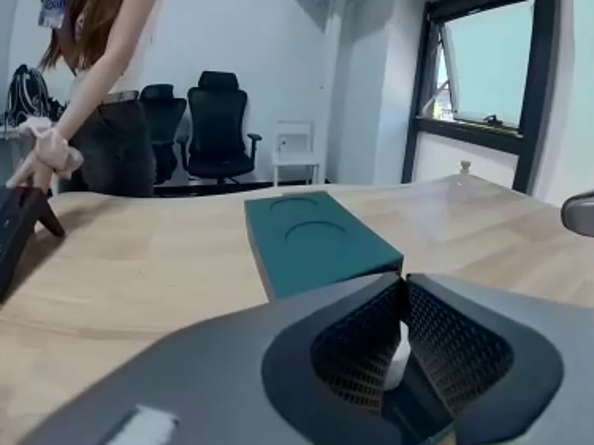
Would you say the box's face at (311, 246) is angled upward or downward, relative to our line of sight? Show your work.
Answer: Normal (right, down, forward): [-0.04, -0.88, -0.46]
Result: up
